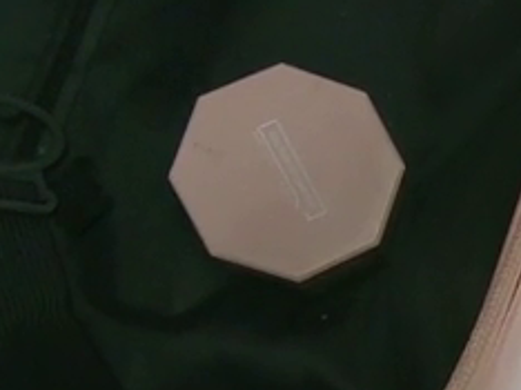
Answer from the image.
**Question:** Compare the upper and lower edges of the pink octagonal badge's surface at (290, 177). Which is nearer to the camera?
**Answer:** lower

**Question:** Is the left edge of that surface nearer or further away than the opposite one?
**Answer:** further away

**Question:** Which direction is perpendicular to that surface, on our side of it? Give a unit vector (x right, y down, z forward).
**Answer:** [-0.20, -0.21, -0.96]

